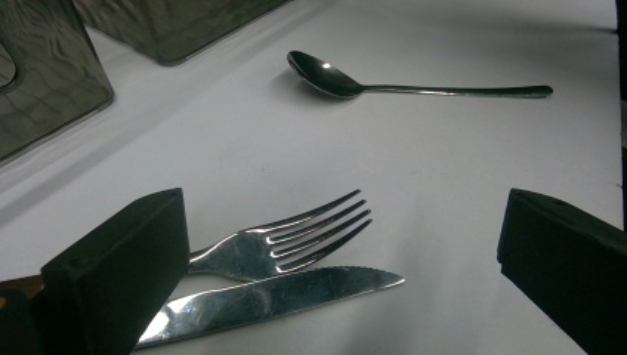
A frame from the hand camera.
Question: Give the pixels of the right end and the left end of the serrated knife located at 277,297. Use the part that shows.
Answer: 401,270 and 136,327

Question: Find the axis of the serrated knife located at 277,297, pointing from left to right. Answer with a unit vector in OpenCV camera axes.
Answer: (0.96, -0.13, 0.24)

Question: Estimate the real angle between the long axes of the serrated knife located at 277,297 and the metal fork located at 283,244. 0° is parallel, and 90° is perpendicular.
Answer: 7 deg.

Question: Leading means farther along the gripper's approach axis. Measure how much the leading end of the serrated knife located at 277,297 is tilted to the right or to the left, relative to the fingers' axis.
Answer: 75 deg to the right.

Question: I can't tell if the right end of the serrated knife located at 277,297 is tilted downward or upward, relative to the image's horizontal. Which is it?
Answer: Upward.

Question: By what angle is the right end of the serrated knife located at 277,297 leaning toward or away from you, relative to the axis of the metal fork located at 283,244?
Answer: 3 deg toward me.

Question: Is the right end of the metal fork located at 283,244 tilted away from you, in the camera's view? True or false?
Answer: True.

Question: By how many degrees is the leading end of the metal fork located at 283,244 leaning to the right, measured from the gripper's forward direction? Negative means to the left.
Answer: 68

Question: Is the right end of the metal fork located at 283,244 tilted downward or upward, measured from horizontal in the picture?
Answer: Upward.

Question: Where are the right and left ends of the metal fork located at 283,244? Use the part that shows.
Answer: 371,219 and 188,271

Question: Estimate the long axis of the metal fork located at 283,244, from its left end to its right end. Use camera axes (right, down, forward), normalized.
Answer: (0.92, -0.21, 0.33)

